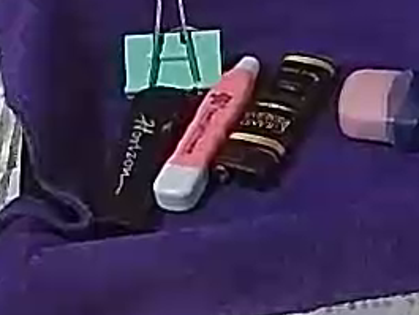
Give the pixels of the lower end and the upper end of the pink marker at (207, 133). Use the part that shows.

(163, 210) and (253, 57)

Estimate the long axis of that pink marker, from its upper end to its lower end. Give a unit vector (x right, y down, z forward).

(-0.36, 0.64, -0.68)

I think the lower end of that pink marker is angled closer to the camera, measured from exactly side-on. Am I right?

yes

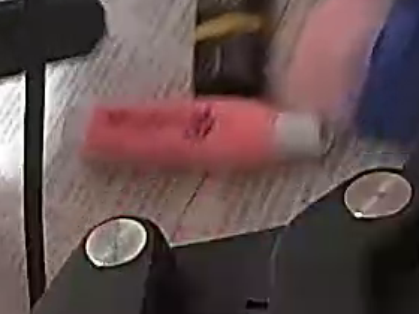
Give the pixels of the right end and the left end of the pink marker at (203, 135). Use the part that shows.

(327, 132) and (81, 134)

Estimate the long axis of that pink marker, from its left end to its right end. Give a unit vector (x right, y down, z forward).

(0.80, -0.04, -0.60)

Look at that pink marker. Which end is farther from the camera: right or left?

the left end

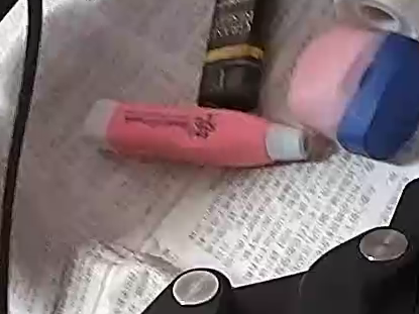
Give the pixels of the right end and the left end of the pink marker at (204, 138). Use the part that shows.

(327, 145) and (82, 126)

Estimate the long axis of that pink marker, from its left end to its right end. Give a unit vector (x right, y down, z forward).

(0.82, 0.04, -0.57)

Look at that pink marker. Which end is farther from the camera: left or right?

the left end

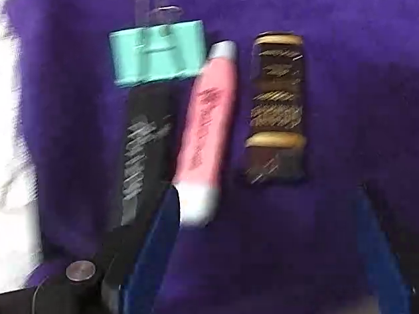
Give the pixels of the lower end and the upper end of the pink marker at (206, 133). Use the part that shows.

(190, 226) and (224, 40)

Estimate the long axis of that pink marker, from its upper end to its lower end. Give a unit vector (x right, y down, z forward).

(-0.15, 0.90, -0.42)

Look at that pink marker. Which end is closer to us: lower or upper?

the lower end

